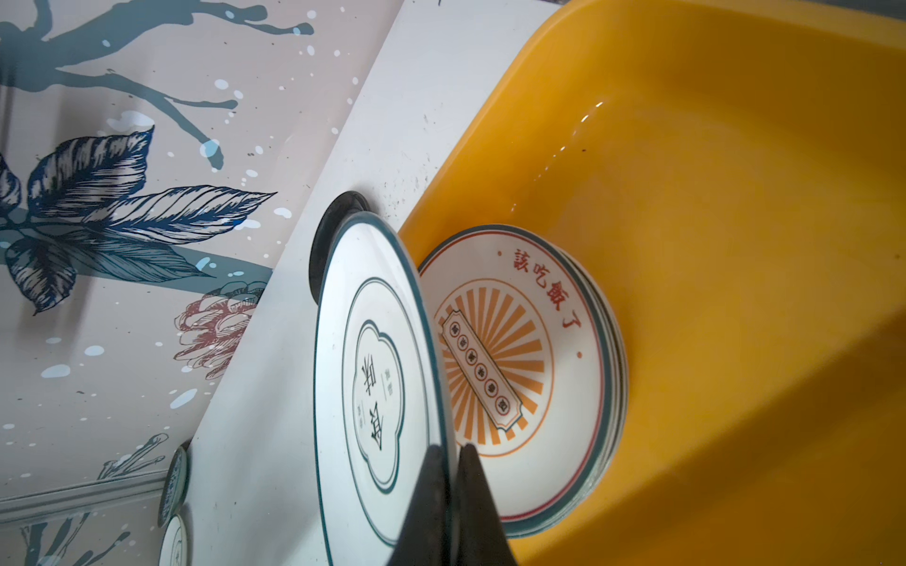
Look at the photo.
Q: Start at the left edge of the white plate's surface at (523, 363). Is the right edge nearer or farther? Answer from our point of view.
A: Nearer
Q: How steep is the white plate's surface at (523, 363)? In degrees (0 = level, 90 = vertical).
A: 5°
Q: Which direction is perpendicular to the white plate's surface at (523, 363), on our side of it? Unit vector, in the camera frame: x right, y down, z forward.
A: (-0.70, -0.12, -0.71)
